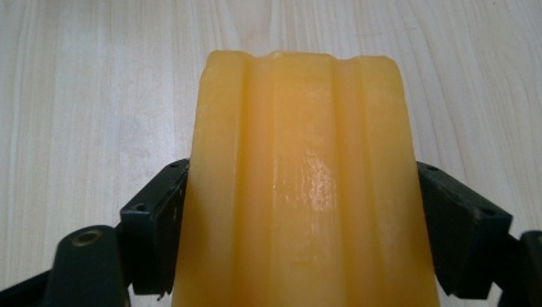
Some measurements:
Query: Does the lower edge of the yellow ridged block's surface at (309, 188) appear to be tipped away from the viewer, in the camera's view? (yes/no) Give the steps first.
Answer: Normal (right, down, forward): (-0.01, -0.29, -0.96)
Result: no
